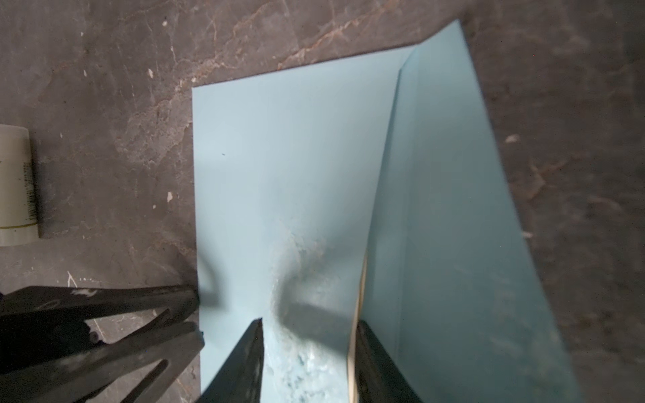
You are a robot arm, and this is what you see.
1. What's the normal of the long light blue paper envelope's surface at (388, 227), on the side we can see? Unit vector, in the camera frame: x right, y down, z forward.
[-0.34, 0.09, -0.93]
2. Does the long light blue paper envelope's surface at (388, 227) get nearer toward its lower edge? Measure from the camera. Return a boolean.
false
